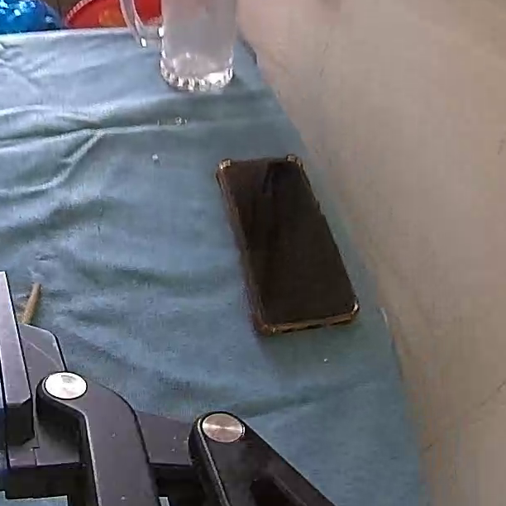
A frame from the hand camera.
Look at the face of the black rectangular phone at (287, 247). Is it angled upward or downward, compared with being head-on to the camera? up
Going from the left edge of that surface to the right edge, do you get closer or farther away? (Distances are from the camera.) farther away
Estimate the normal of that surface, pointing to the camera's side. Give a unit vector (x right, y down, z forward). (0.16, -0.62, -0.77)
